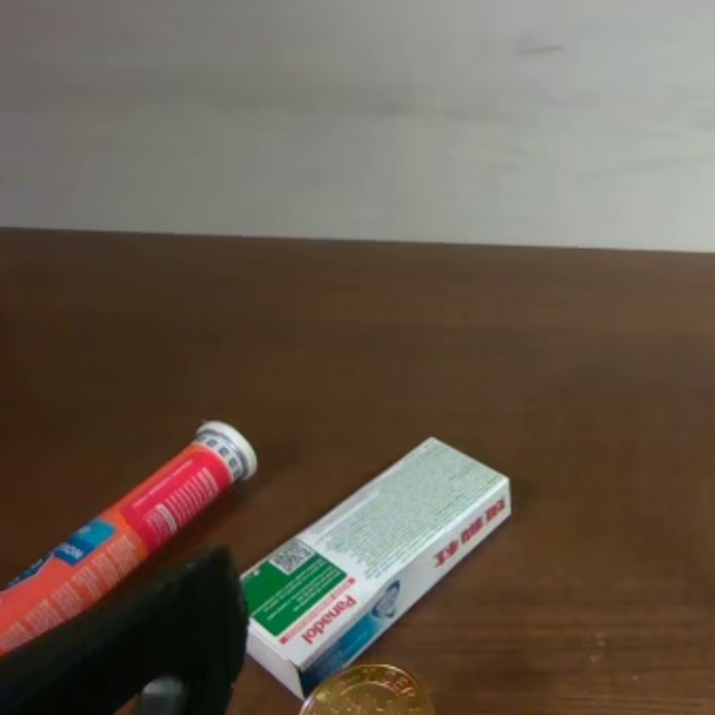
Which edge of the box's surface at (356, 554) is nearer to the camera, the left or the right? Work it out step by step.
Normal (right, down, forward): (-0.10, -0.83, -0.54)
Result: right
